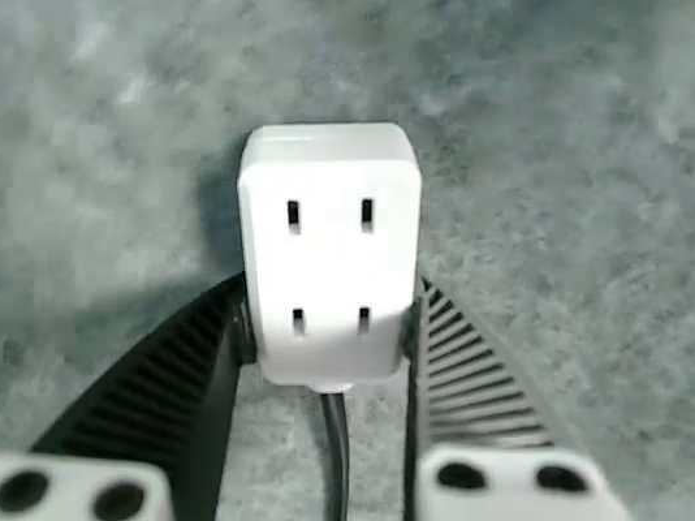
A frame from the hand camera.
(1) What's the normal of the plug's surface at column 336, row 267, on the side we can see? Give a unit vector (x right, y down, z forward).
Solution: x=0.03, y=0.57, z=-0.82
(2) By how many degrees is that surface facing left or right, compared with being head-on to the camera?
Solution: 1° right
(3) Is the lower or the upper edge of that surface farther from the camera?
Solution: lower
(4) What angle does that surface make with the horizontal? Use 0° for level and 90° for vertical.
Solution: 3°
